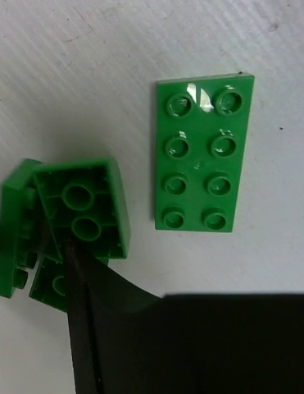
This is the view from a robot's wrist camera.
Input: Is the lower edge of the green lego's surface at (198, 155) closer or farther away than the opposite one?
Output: farther away
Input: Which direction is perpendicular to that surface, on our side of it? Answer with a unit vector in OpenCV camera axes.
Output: [0.03, 0.43, -0.90]
